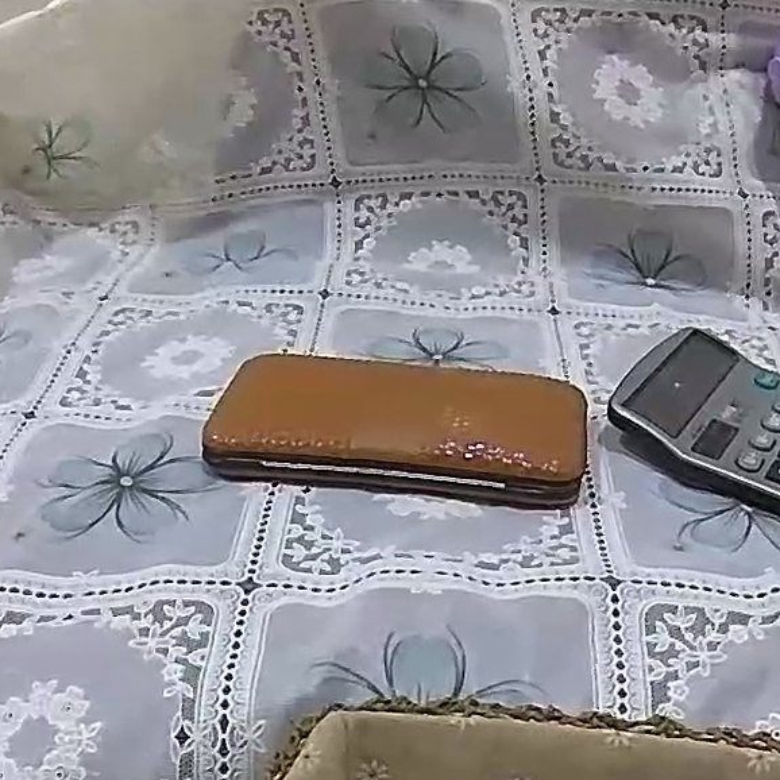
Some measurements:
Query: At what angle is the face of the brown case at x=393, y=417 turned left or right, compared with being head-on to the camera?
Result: 1 degree left
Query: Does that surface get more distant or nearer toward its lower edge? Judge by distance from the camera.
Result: nearer
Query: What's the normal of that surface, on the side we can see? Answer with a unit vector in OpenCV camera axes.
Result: x=-0.01, y=-0.85, z=-0.52
